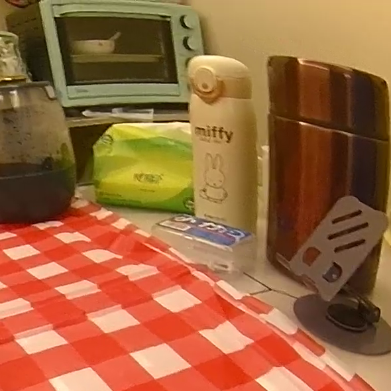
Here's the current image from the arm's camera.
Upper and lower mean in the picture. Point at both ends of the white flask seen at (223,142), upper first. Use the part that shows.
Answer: (211,55) and (229,230)
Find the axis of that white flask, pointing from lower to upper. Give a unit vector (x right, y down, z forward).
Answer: [-0.02, -0.97, -0.25]
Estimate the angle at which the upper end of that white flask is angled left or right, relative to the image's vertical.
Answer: 6 deg left
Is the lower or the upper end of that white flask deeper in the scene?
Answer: Lower
